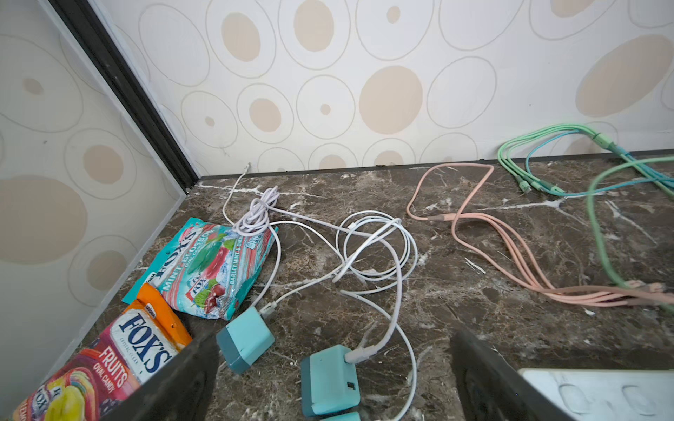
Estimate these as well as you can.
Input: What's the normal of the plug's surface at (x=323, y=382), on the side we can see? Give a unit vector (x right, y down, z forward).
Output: (-0.40, -0.59, -0.70)
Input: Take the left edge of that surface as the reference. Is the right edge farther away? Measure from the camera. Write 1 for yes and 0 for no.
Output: 0
